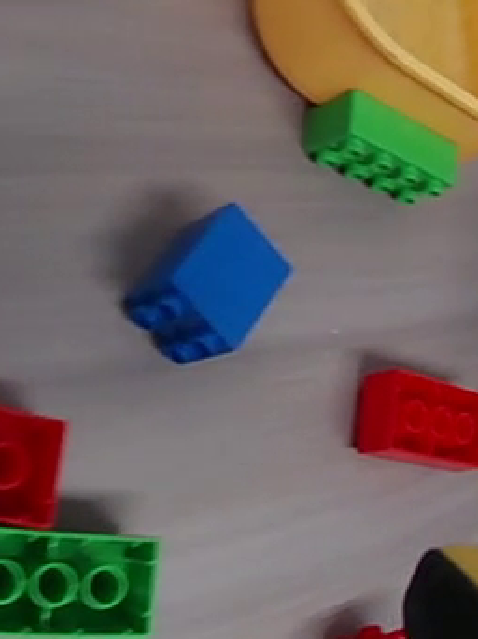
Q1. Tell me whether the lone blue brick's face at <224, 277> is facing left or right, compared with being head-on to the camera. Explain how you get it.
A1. Normal (right, down, forward): [0.59, -0.17, -0.79]
Result: right

